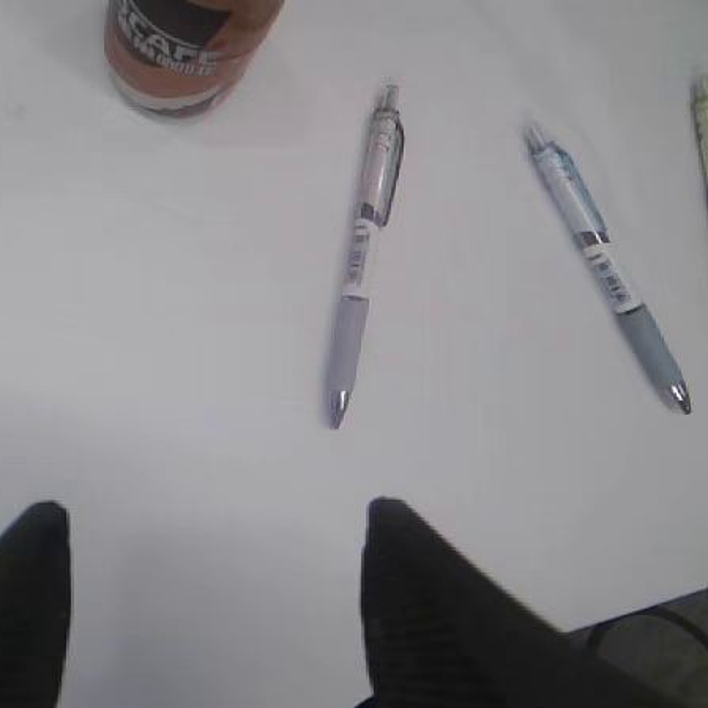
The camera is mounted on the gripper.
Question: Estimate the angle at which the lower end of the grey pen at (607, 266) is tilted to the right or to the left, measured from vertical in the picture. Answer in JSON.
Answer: {"direction": "right", "degrees": 27}

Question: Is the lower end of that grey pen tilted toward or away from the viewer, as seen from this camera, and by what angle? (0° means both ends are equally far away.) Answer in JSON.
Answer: {"direction": "away", "degrees": 10}

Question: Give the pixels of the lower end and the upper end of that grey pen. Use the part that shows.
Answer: (684, 415) and (534, 123)

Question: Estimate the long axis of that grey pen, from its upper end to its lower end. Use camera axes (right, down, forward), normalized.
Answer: x=0.46, y=0.88, z=0.13

